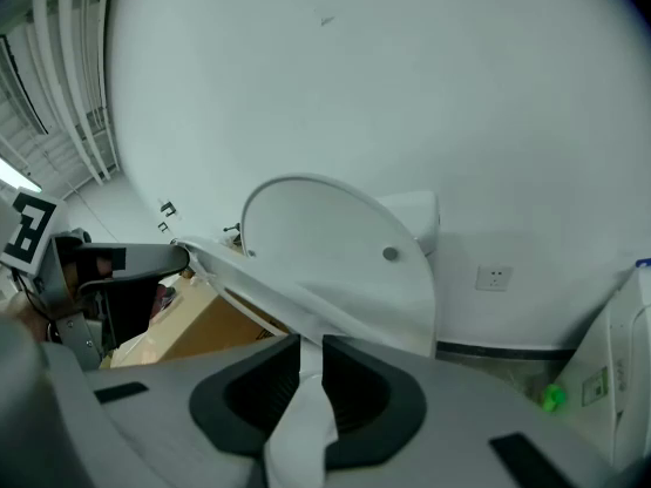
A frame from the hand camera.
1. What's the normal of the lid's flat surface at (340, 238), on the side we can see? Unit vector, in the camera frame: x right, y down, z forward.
x=-0.52, y=0.51, z=-0.68
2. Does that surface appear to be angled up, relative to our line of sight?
Nope.
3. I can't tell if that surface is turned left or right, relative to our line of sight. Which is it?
Left.
